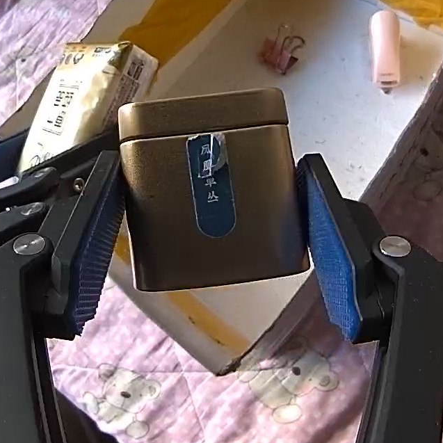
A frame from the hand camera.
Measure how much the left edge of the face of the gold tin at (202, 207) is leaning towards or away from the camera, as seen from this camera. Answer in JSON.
{"direction": "away", "degrees": 2}
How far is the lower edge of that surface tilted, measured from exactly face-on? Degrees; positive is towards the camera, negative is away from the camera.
-6
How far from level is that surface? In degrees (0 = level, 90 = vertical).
27 deg
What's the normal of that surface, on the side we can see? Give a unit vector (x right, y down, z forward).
x=0.01, y=0.13, z=-0.99
